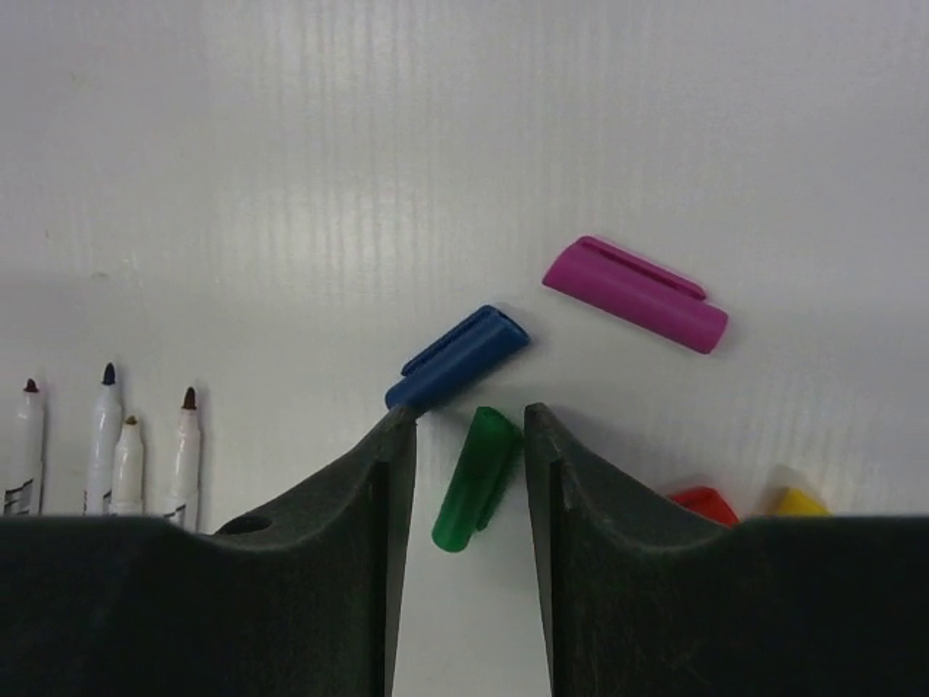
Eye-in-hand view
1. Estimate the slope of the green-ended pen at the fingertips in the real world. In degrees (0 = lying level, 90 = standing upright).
4°
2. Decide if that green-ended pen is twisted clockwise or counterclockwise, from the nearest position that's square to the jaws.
clockwise
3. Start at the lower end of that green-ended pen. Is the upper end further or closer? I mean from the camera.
closer
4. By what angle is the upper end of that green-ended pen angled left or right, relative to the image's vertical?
right by 24°
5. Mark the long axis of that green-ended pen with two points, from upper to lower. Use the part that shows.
column 507, row 415 and column 446, row 551
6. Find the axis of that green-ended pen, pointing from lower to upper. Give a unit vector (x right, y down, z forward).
[0.37, -0.90, -0.22]
